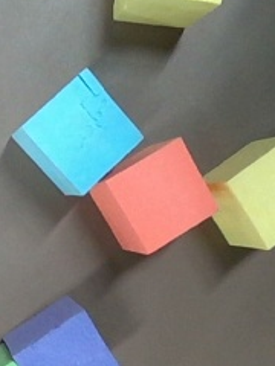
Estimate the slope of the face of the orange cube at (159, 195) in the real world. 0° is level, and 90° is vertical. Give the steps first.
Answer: Normal (right, down, forward): (0.33, -0.04, -0.94)
Up: (0.31, -0.03, -0.95)
Result: 1°
